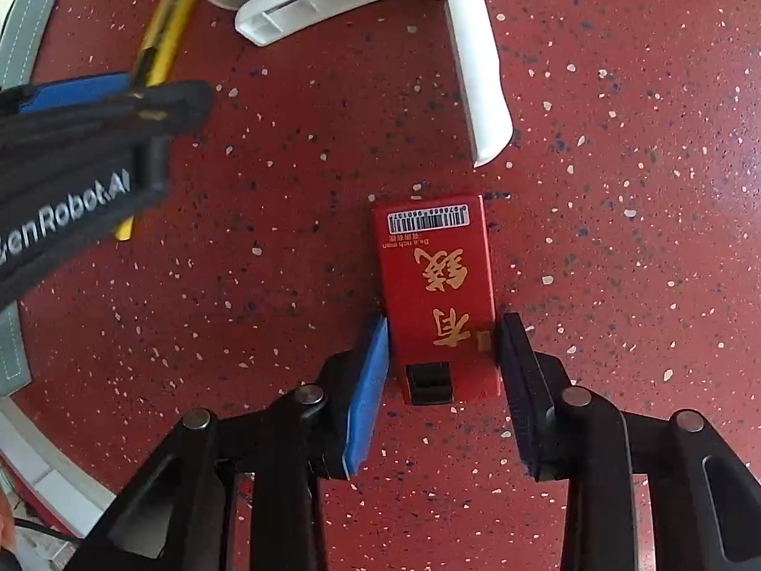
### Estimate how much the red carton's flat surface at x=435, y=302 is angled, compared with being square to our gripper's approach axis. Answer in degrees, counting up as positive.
9

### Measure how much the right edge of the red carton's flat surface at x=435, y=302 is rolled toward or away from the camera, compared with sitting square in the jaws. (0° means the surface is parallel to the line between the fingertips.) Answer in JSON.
{"direction": "none", "degrees": 0}

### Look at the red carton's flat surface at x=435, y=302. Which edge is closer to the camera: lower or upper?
Upper.

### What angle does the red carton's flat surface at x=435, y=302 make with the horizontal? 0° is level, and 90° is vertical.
1 degree.

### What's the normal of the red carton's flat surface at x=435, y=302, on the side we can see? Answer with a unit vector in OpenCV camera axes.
[-0.16, 0.26, -0.95]

